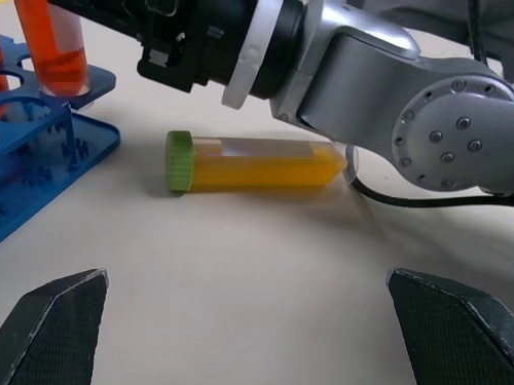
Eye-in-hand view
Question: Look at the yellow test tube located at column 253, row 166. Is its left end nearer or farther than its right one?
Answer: nearer

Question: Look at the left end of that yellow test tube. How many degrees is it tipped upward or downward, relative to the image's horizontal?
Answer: 1 degree upward

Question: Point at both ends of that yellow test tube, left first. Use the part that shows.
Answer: column 165, row 164 and column 344, row 168

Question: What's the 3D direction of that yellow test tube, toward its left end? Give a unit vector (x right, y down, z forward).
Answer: (-0.93, -0.01, -0.36)

